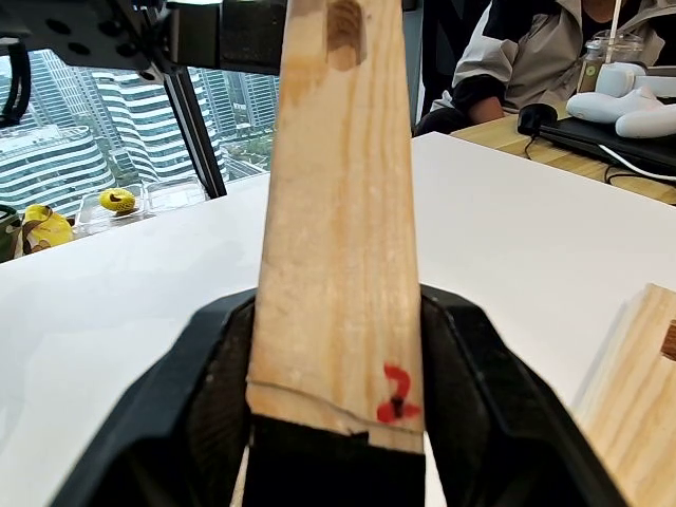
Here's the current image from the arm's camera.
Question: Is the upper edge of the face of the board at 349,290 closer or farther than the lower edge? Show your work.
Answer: Normal (right, down, forward): [-0.01, -0.39, -0.92]
Result: farther

